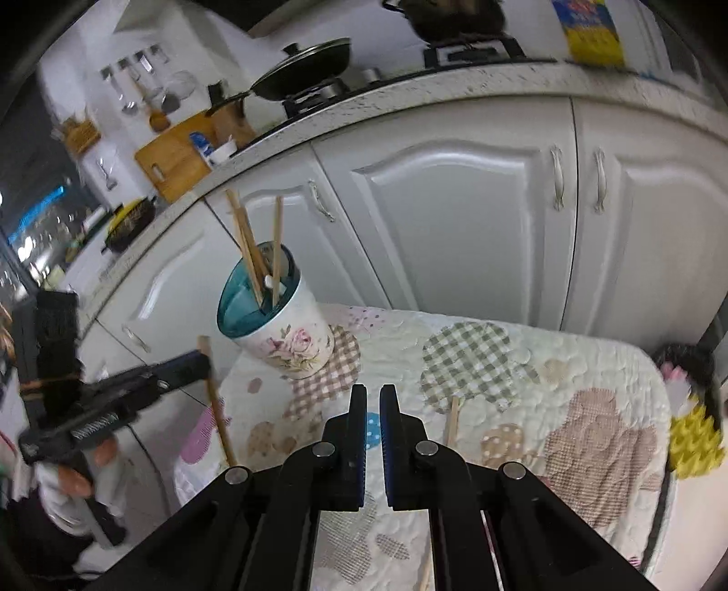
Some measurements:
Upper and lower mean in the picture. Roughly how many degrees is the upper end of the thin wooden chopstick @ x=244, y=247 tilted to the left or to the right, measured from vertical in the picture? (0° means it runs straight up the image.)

to the left by 15°

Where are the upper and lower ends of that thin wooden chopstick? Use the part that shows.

x=230, y=188 and x=262, y=305

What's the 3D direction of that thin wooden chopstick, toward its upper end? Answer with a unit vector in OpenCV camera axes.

[-0.20, -0.93, -0.30]

